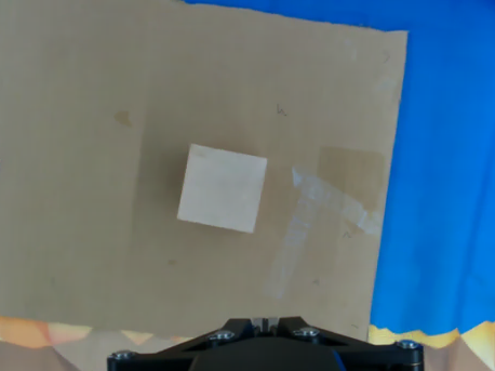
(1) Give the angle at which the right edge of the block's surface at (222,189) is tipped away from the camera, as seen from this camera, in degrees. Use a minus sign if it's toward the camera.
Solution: -4
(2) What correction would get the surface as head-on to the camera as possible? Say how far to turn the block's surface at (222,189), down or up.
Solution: turn it 2 degrees up
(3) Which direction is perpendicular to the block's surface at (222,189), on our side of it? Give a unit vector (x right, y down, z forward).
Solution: x=-0.01, y=0.02, z=-1.00
